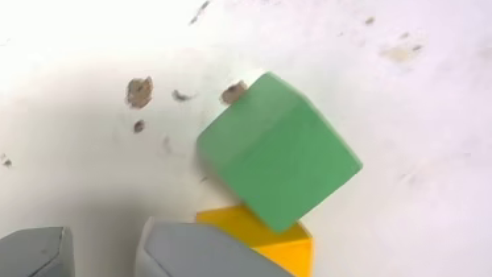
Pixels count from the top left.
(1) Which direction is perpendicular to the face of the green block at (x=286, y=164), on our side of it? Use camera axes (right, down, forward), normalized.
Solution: [0.31, 0.32, -0.90]
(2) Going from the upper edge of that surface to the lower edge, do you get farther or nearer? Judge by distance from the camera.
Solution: farther
